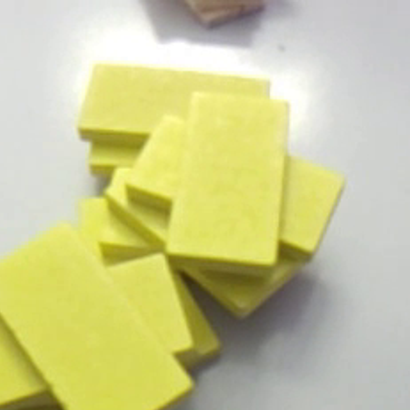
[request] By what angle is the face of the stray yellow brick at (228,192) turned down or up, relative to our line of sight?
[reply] 34° up
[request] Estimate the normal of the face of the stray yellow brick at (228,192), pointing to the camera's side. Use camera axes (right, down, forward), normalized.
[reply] x=0.00, y=-0.54, z=-0.84
